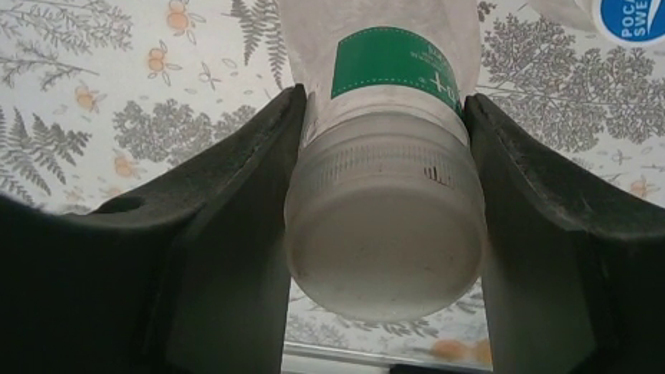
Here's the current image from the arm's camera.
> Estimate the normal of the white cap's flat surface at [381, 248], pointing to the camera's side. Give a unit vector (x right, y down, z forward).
(-0.07, 0.65, -0.75)
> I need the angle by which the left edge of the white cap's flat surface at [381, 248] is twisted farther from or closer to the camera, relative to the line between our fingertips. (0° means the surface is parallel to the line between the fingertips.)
Closer to the camera by 1 deg
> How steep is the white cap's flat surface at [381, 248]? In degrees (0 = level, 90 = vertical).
3 deg
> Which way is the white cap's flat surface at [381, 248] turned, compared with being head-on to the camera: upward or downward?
Downward
